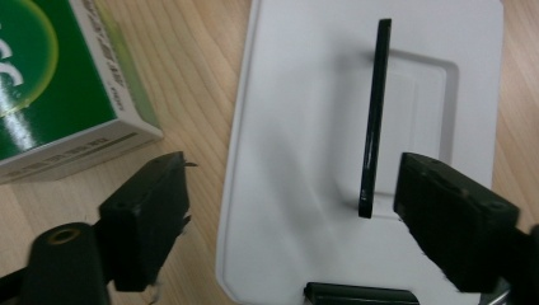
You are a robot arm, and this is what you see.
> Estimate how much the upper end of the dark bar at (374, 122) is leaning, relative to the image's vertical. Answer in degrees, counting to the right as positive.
6
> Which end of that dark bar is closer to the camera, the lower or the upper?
lower
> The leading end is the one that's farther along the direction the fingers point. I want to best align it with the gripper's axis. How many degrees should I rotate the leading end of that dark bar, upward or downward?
turn it 64° down
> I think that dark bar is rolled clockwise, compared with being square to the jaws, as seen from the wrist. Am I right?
yes
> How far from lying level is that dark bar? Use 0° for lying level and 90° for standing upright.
4°
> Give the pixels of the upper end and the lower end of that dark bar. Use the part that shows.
(385, 19) and (364, 217)
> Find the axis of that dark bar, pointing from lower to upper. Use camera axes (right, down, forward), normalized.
x=0.16, y=-0.98, z=0.15
